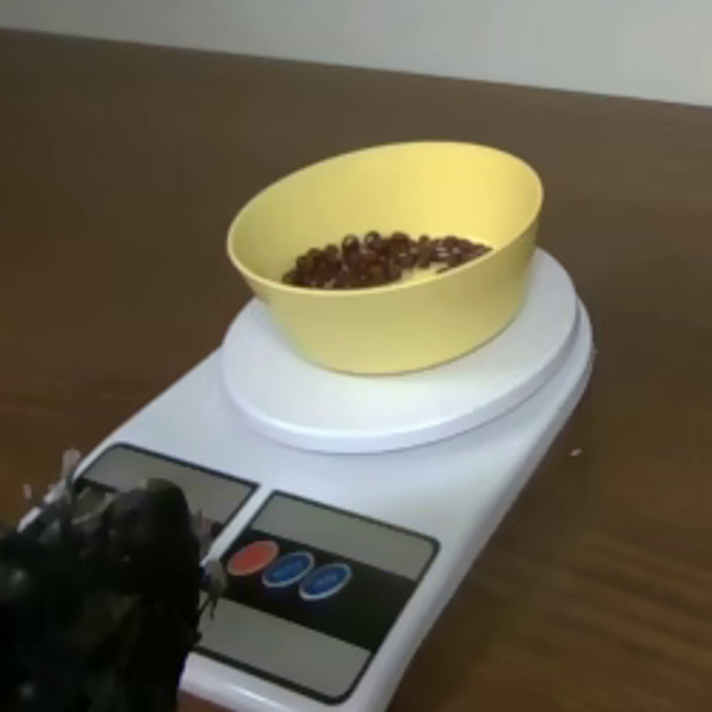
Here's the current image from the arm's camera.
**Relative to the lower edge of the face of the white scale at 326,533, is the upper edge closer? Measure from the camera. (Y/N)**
N

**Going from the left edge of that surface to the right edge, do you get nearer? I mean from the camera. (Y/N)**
Y

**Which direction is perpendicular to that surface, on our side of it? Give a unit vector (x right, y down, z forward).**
x=-0.25, y=-0.74, z=-0.63

